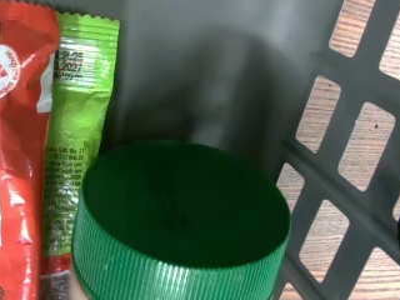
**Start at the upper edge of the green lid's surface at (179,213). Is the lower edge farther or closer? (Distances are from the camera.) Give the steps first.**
Normal (right, down, forward): [0.17, -0.82, -0.54]
Result: closer

